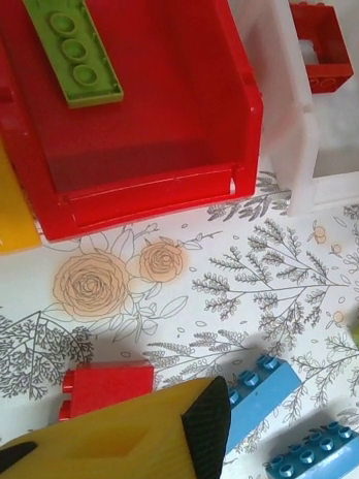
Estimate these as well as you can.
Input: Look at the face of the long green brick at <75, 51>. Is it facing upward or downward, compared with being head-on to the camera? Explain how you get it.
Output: Normal (right, down, forward): (0.17, -0.16, -0.97)
Result: upward
